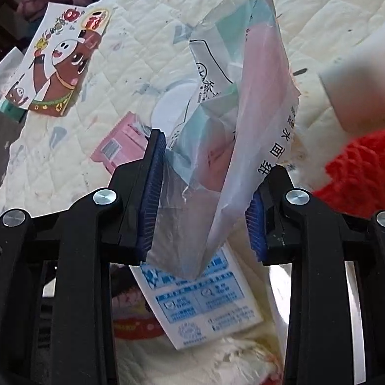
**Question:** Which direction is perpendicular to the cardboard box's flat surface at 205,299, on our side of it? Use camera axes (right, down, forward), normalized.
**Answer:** x=0.07, y=-0.05, z=-1.00

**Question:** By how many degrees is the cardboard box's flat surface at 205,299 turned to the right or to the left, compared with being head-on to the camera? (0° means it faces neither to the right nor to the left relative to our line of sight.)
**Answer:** 7 degrees to the right

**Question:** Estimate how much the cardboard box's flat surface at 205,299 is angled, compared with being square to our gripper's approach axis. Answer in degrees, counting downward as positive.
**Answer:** -42

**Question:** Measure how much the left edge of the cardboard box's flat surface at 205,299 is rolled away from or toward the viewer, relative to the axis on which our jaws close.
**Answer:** 5 degrees toward the viewer

